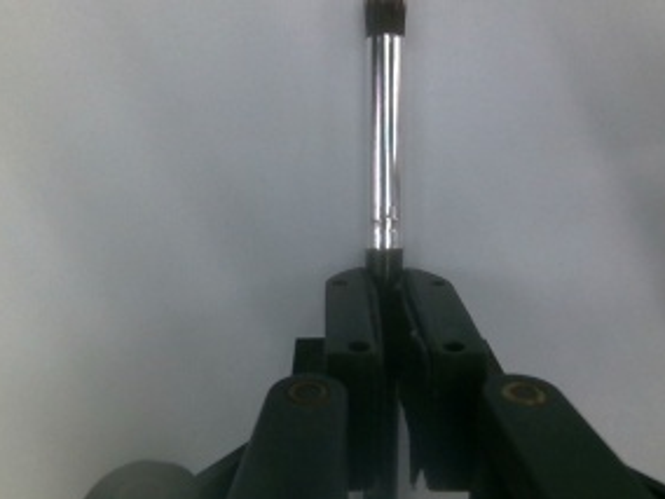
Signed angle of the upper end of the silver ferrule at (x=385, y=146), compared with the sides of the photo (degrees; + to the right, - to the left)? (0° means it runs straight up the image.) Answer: 0
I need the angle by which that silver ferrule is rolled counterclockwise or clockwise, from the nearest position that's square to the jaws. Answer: CCW by 2°.
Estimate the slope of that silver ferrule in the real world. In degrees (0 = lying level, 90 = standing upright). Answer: 0°.
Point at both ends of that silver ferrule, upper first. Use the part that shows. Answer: (x=384, y=33) and (x=386, y=249)
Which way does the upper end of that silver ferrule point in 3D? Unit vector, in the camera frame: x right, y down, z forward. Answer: x=-0.02, y=-1.00, z=-0.09
